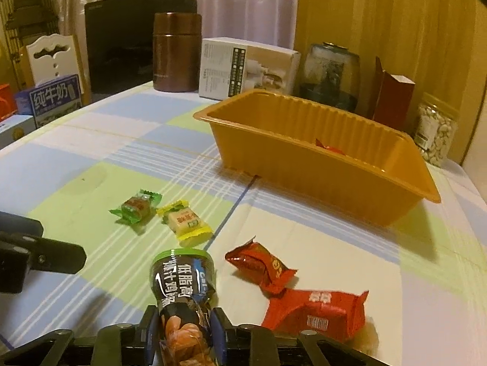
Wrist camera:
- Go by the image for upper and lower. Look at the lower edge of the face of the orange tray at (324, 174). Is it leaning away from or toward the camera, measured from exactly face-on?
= away
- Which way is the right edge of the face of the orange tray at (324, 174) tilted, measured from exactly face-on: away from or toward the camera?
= toward
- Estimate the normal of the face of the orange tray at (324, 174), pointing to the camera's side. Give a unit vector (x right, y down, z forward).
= x=-0.41, y=0.65, z=-0.64
